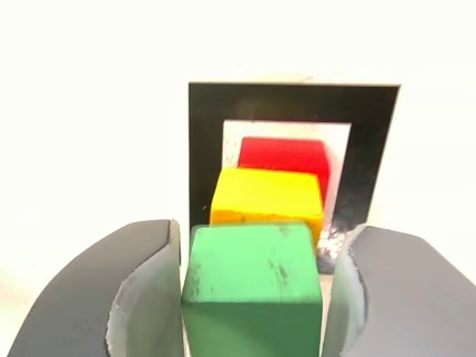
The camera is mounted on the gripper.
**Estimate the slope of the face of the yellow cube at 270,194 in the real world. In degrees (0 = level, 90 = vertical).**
89 degrees

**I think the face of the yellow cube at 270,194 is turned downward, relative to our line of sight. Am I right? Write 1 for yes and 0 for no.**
0

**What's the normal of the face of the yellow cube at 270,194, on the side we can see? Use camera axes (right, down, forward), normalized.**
[0.04, -0.92, -0.40]

